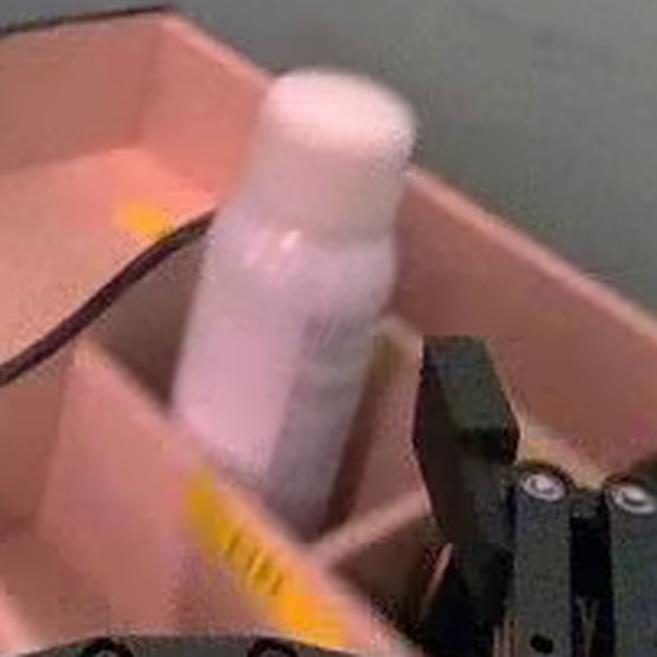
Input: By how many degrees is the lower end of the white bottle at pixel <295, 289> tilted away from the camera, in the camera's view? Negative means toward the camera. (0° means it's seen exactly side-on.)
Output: 28
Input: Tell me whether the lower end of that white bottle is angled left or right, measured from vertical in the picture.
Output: Left.
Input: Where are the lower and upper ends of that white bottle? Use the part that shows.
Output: <248, 519> and <339, 73>
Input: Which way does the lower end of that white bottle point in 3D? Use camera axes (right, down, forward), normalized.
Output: (-0.20, 0.86, 0.47)
